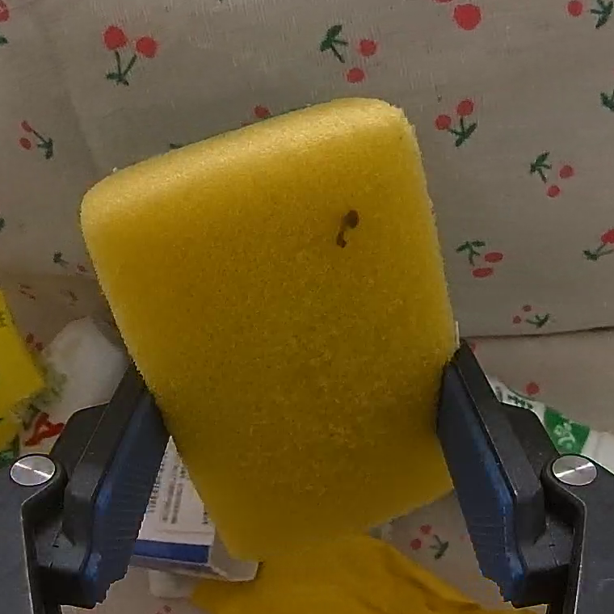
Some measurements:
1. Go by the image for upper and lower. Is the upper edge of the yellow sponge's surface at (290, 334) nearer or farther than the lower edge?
Nearer
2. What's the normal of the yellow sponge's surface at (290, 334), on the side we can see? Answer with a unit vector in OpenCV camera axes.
(0.17, 0.37, -0.91)
